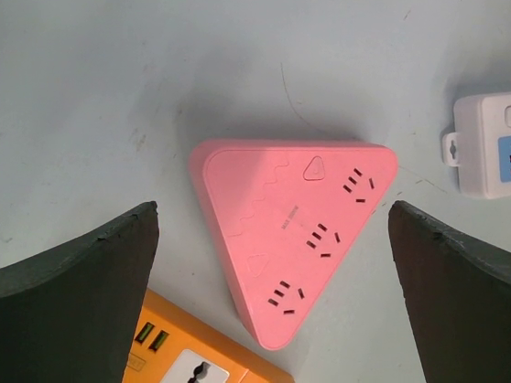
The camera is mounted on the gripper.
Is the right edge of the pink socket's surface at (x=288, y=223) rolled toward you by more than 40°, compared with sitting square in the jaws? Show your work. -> Normal (right, down, forward): (0.39, 0.22, -0.90)
Line between the fingertips: (1.00, 0.00, -0.06)
Result: No
